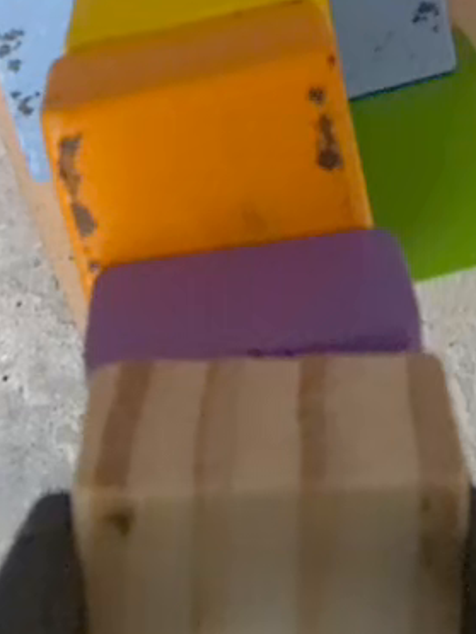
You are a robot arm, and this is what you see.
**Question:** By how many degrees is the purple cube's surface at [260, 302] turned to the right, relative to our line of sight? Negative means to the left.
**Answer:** -8

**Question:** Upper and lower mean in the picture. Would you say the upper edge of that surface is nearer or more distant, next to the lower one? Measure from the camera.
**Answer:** more distant

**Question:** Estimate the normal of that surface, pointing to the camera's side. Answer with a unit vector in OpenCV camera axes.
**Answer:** (-0.10, -0.78, -0.62)

